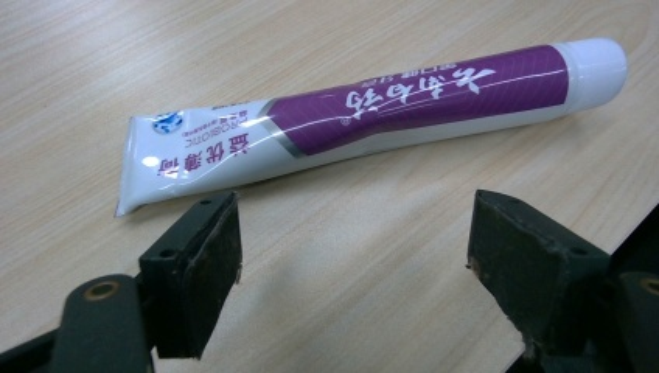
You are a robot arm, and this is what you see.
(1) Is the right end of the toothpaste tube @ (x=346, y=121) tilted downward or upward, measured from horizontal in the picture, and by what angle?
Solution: up by 12 deg
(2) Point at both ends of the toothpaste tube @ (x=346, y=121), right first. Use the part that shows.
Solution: (x=624, y=64) and (x=103, y=172)
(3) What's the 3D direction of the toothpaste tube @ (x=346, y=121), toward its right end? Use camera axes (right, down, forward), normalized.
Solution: (0.98, -0.19, -0.08)
